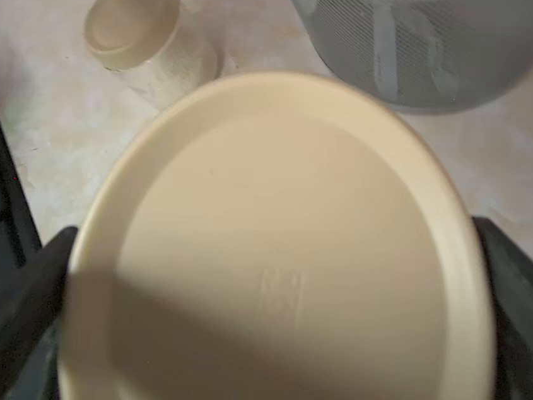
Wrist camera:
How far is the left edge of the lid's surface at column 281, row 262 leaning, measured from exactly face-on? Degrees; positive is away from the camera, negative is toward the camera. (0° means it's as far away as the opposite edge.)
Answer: 6
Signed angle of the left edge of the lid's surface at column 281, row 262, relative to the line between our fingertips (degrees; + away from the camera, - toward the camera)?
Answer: 6
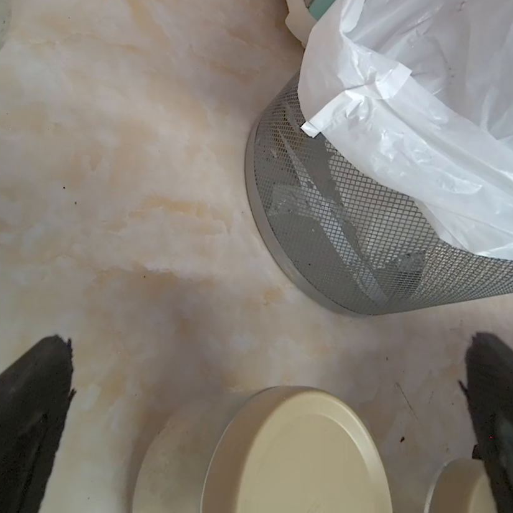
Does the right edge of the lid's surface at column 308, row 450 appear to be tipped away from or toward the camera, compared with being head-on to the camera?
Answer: Away.
